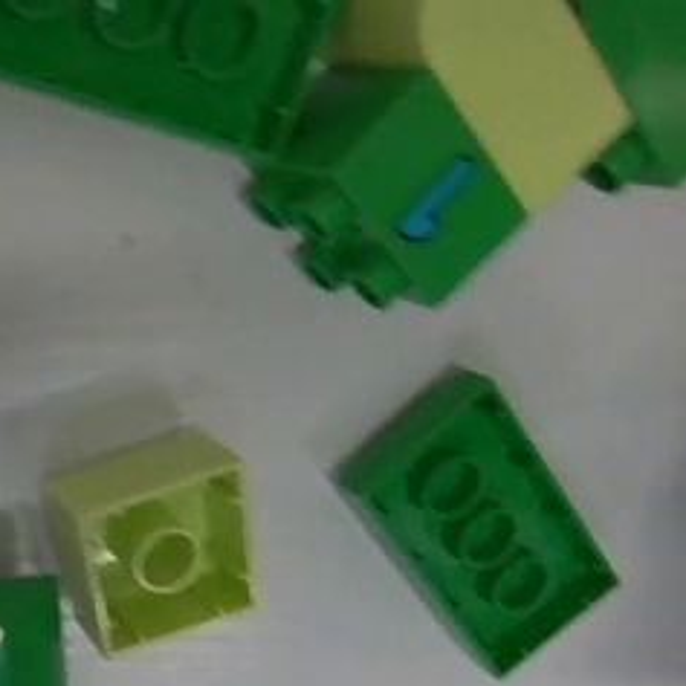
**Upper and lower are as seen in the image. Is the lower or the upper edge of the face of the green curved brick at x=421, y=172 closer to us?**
Upper

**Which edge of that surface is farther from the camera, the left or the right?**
Right

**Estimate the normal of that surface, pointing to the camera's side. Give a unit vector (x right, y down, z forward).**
x=0.48, y=0.24, z=-0.84

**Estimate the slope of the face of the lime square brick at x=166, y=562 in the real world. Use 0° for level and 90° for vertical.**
4 deg

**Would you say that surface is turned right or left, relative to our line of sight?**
Right

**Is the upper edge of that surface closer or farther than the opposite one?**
Closer

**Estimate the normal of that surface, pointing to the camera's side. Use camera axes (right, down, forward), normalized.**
x=0.52, y=0.18, z=-0.83

